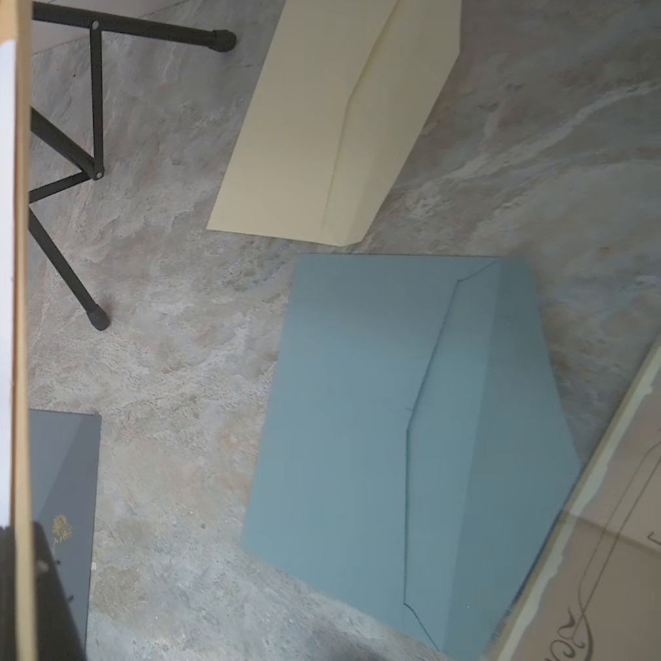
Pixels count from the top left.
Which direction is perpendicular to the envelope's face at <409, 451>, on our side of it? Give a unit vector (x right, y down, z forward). (-0.21, -0.22, -0.95)
